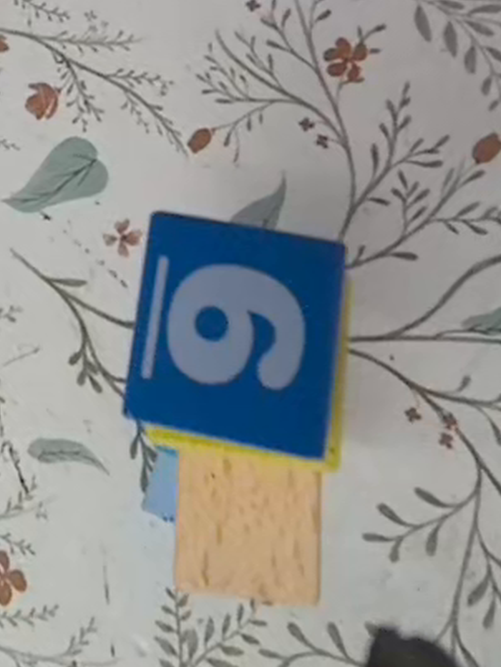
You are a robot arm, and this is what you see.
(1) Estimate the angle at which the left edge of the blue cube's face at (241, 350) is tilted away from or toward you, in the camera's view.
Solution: Toward by 1°.
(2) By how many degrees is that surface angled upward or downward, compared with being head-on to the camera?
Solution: Up by 2°.
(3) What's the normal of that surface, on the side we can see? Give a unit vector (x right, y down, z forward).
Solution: [0.03, -0.05, -1.00]
